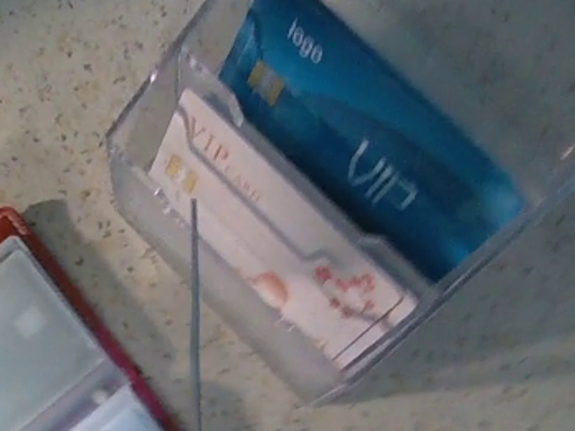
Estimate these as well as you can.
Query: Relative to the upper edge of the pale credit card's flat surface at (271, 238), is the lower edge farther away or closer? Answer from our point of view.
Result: farther away
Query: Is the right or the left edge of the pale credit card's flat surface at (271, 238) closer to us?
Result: right
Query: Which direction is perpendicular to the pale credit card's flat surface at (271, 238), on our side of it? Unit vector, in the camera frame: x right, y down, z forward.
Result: (-0.57, 0.36, -0.74)
